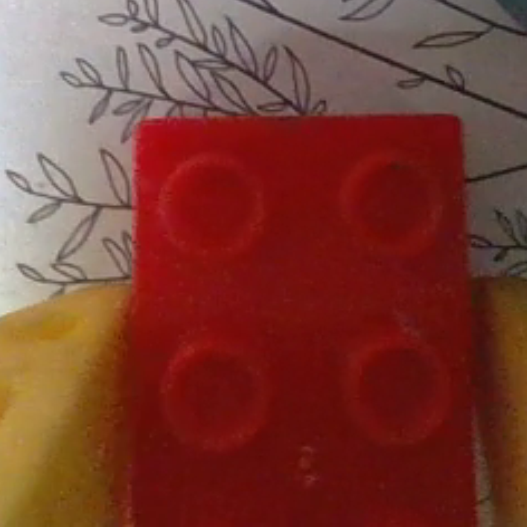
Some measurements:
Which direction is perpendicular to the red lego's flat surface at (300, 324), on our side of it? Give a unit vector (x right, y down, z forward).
(-0.02, 0.17, -0.99)
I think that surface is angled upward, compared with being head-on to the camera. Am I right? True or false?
false
